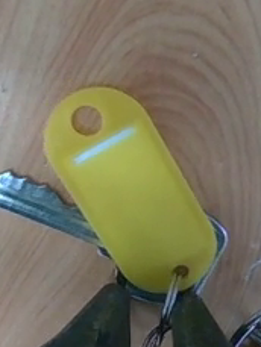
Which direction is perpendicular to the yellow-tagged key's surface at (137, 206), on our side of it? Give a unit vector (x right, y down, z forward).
x=0.00, y=0.32, z=-0.95
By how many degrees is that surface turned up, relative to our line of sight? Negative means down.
-21
